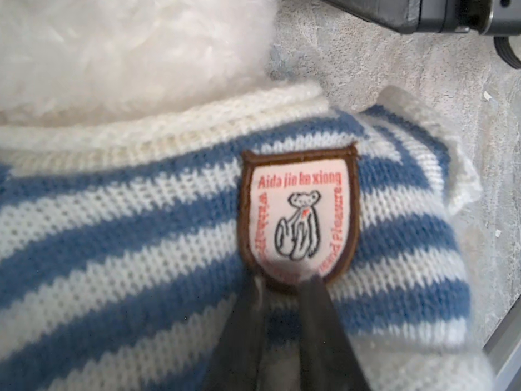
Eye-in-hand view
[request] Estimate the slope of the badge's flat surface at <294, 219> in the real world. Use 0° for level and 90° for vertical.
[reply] 22 deg.
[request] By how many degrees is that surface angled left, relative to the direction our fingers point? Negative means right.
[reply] -4
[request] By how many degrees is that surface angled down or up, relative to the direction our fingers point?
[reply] 42 deg up.
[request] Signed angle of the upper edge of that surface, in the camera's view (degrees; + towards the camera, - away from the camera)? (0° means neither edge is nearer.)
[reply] 4
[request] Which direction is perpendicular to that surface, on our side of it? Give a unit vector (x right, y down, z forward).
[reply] [0.00, 0.01, -1.00]
